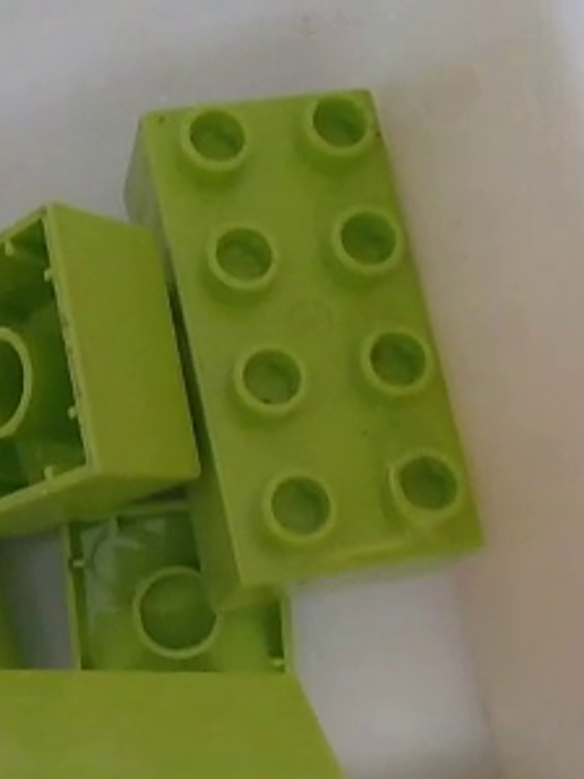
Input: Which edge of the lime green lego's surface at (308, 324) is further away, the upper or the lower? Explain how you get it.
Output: Normal (right, down, forward): (0.22, -0.34, -0.92)
Result: the upper edge
